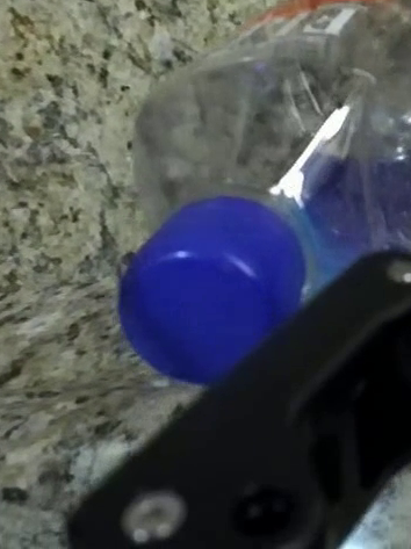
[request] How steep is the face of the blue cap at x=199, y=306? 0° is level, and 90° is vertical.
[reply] 3°
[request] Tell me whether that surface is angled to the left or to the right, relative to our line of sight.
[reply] left
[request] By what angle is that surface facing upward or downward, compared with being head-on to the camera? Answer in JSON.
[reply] {"direction": "down", "degrees": 30}
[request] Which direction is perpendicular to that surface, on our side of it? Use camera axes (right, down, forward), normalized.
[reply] [-0.33, 0.44, -0.83]
